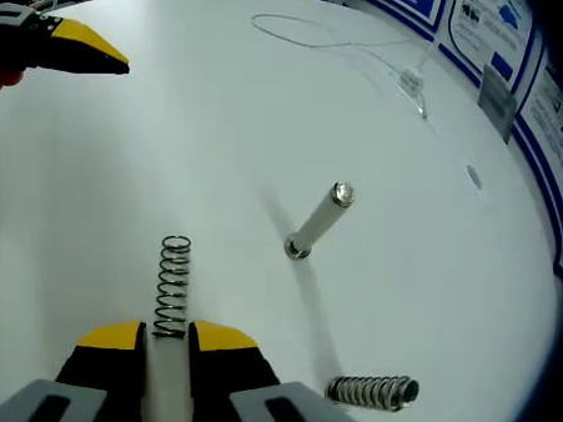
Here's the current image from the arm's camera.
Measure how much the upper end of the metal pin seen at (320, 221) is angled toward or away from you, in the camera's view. toward me by 52 deg
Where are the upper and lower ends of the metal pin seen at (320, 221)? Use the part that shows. (350, 185) and (288, 255)
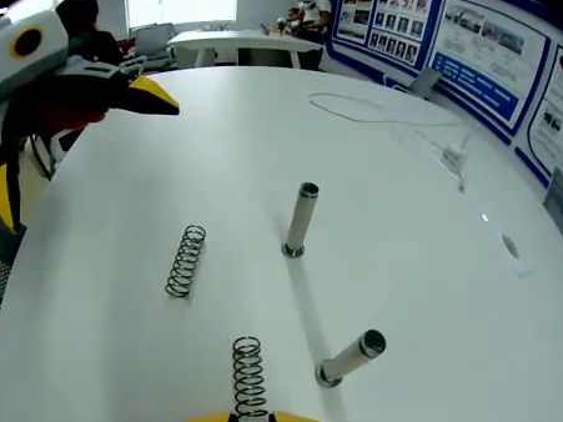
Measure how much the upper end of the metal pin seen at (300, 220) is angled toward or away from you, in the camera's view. toward me by 45 deg
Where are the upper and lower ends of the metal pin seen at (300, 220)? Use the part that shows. (311, 183) and (290, 257)
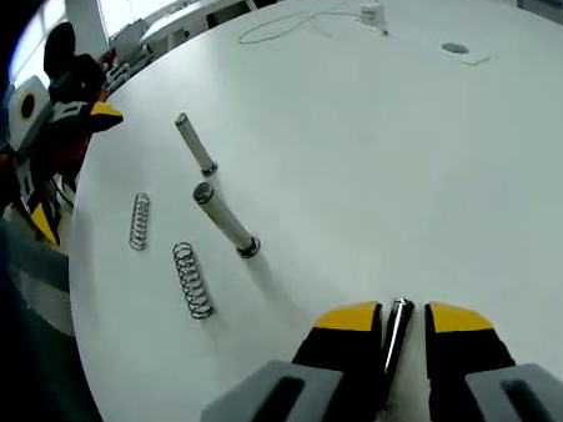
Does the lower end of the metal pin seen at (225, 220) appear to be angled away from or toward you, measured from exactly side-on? away from me
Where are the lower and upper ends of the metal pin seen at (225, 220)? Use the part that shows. (255, 254) and (198, 184)
